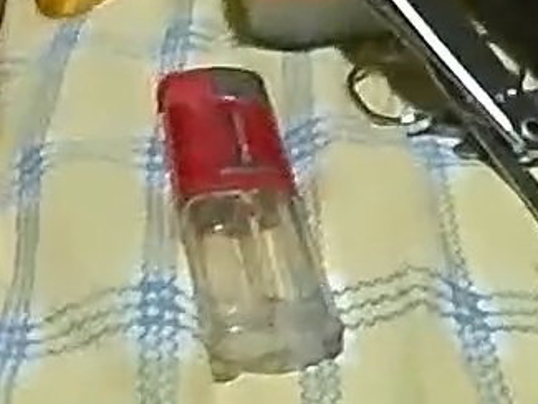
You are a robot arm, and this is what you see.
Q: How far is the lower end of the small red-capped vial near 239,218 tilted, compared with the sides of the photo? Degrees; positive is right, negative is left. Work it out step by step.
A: Ends: lower 273,376; upper 211,60
Result: 11
